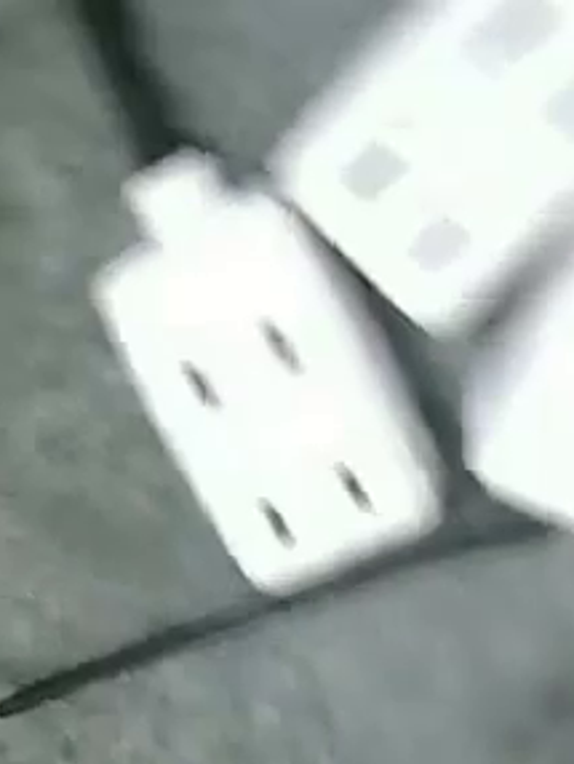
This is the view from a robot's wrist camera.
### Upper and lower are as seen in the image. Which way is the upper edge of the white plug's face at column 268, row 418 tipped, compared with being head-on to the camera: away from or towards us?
Towards us

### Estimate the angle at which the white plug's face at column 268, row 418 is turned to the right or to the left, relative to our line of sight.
13 deg to the left

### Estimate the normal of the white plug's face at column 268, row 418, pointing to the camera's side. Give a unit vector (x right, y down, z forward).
[-0.20, 0.28, -0.94]

